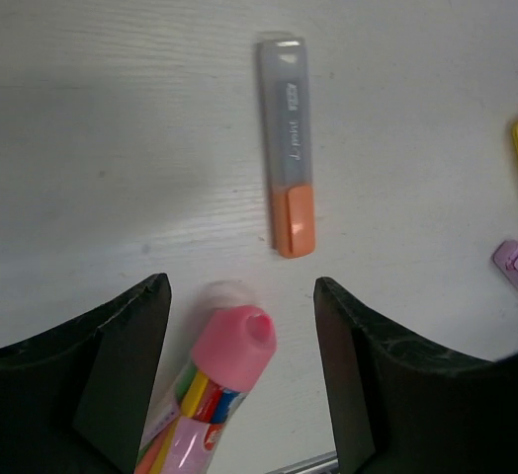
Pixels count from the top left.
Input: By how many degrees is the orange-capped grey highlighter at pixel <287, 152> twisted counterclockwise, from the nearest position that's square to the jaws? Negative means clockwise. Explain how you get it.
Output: Ends: upper <281, 35>; lower <292, 258>
Axis, lower to upper (right, down, forward): x=-0.07, y=-0.94, z=-0.33
Fingers: x=0.00, y=-0.77, z=0.64
Result: 5
